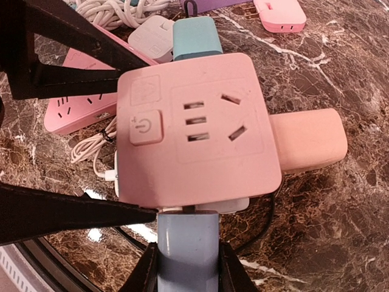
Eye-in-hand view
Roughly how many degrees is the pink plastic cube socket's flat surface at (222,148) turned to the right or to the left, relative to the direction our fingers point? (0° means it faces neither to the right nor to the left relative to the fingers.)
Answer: 8 deg to the left
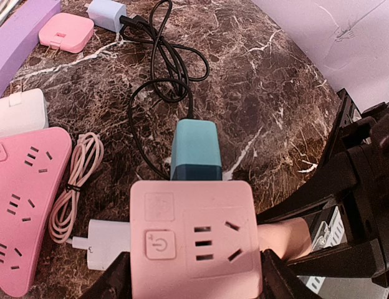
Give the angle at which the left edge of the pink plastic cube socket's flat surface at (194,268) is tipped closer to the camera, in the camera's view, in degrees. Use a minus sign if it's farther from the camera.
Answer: 13
